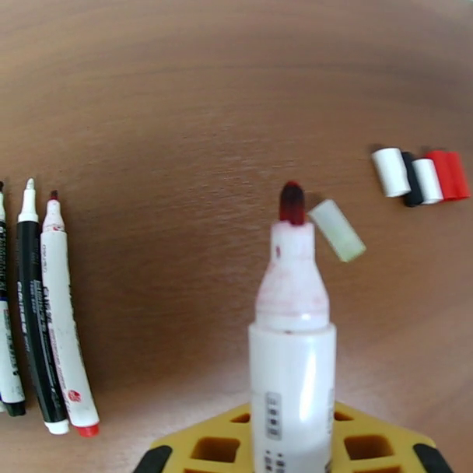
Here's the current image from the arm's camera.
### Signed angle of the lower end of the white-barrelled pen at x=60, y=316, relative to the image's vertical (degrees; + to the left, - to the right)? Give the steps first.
Ends: lower x=91, y=436; upper x=54, y=190
Result: -9

